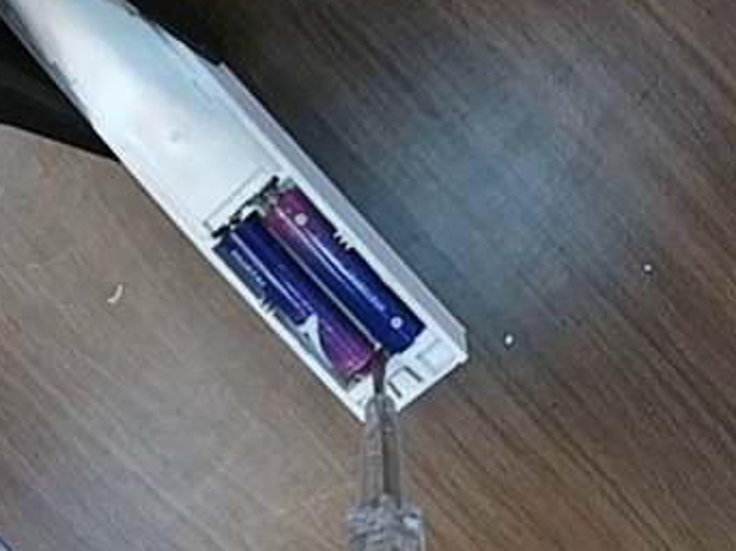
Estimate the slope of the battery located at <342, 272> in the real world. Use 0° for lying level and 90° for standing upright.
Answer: 1°
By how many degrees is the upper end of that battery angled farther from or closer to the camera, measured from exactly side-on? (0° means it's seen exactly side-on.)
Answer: 5° closer to the camera
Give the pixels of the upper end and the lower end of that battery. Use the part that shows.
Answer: <273, 198> and <410, 345>
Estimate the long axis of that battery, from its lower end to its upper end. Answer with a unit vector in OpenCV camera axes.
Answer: (-0.68, -0.73, -0.11)
